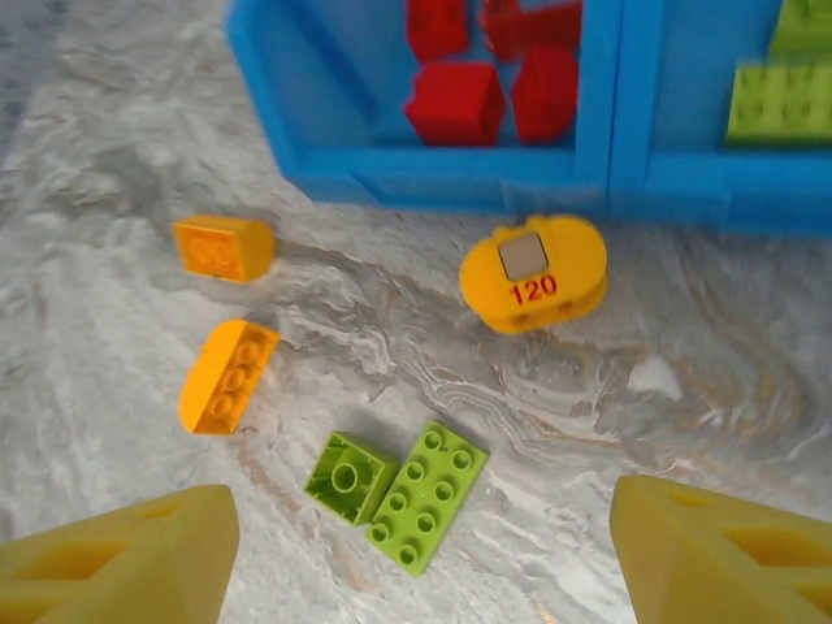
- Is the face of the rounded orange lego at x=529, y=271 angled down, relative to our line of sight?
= no
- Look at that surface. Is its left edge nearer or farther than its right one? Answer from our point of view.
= farther
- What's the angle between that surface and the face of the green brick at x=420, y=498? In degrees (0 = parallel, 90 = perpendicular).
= 2°
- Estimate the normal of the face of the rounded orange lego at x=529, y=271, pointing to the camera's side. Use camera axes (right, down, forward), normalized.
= x=-0.34, y=-0.23, z=-0.91
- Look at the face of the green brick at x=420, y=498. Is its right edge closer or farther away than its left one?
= closer
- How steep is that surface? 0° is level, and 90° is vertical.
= 1°
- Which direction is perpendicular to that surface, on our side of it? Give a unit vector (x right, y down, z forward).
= x=-0.32, y=-0.25, z=-0.91
